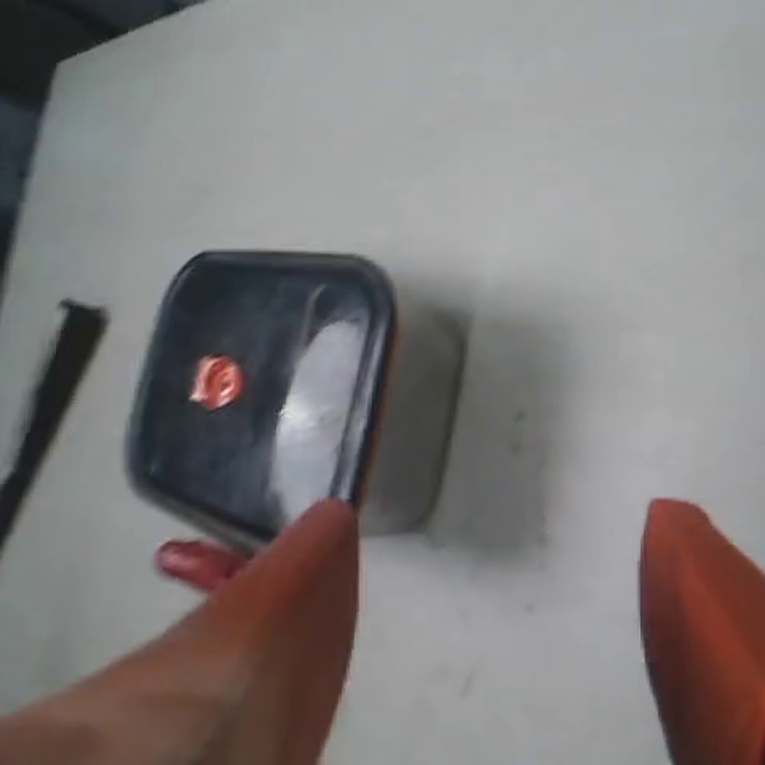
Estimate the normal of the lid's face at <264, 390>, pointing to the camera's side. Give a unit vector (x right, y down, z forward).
x=-0.75, y=-0.19, z=-0.64
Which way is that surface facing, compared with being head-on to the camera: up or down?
up
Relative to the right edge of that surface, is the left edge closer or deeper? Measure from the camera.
deeper
